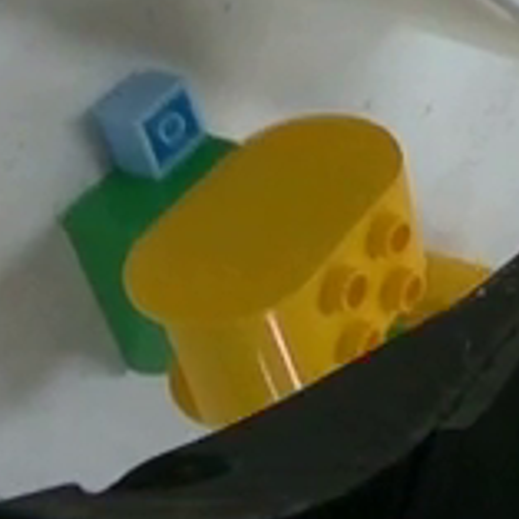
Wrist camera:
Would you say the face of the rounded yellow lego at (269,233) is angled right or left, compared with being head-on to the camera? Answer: Left
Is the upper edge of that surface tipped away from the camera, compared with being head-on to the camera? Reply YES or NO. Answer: YES
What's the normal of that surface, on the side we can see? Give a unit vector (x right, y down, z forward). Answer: [-0.23, -0.71, -0.67]
